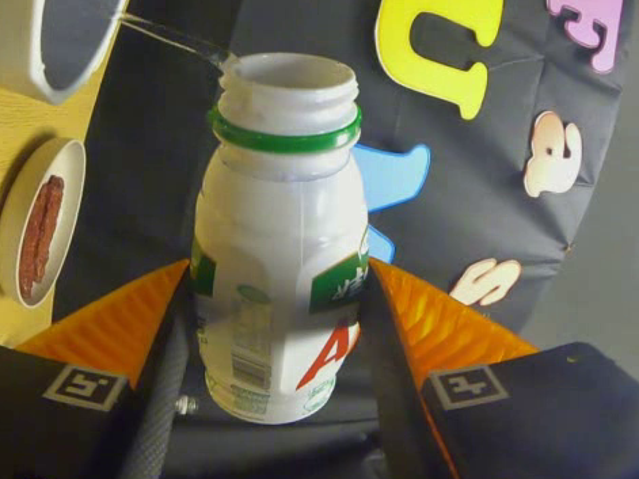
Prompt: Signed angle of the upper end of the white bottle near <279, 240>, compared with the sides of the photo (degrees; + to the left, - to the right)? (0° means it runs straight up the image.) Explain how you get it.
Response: Ends: upper <292, 53>; lower <265, 423>
Result: -4

